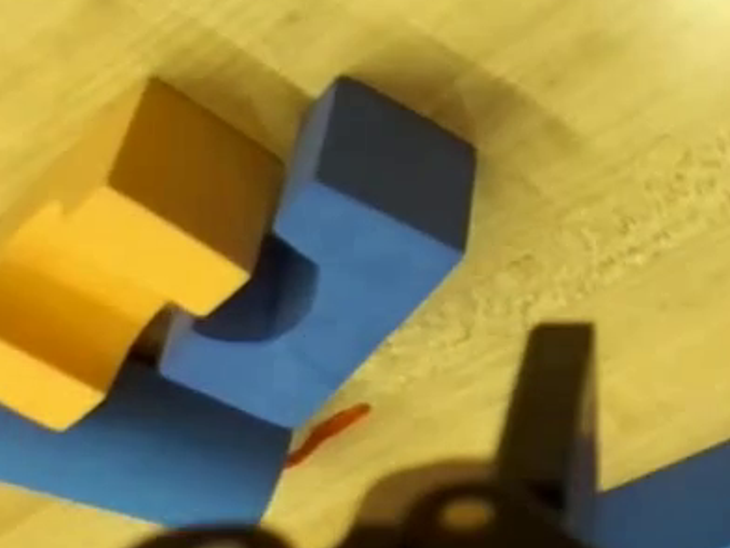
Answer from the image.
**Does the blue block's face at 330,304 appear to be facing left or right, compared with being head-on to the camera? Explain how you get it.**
Normal (right, down, forward): (-0.13, 0.69, -0.72)
Result: Left.

